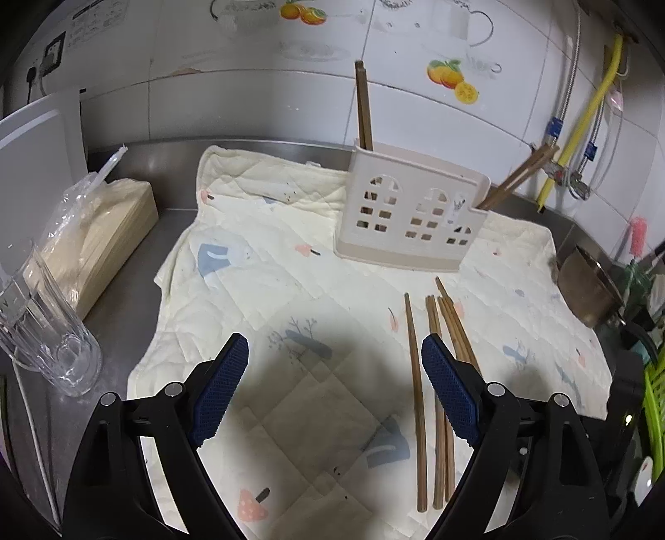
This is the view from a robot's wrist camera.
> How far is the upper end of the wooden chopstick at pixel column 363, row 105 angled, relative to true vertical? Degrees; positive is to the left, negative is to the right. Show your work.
Ends: upper column 359, row 60; lower column 366, row 150
Axis, lower to upper (right, down, forward): (-0.13, -0.45, -0.88)
Up: (0.17, -0.73, -0.66)
Result: 15
